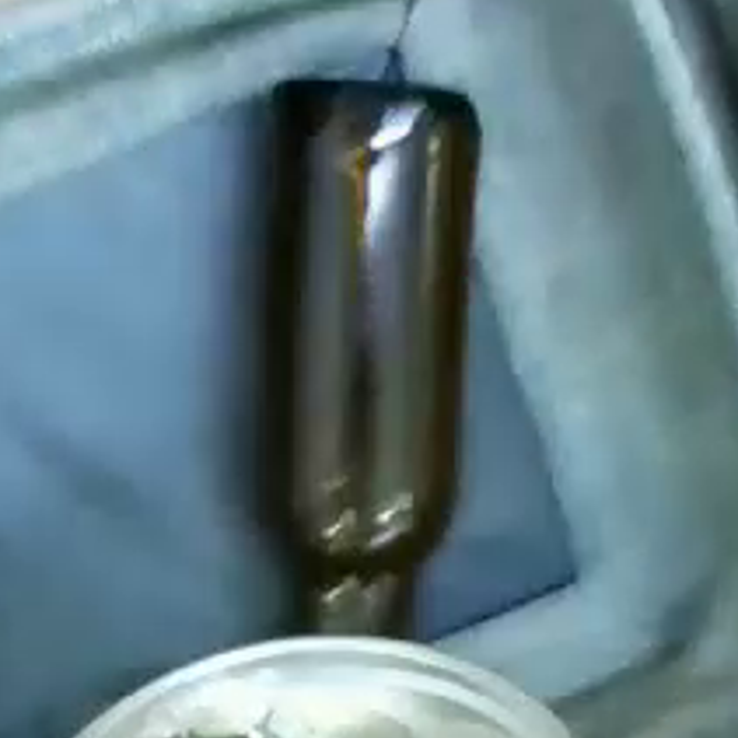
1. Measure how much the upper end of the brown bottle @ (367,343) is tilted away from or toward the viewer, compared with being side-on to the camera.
toward the viewer by 7°
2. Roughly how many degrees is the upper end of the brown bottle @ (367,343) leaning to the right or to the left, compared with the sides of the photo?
to the right by 1°
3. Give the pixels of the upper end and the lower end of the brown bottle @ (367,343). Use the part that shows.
(369,53) and (357,633)
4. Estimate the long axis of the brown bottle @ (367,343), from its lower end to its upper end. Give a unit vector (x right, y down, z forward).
x=0.03, y=-0.99, z=-0.13
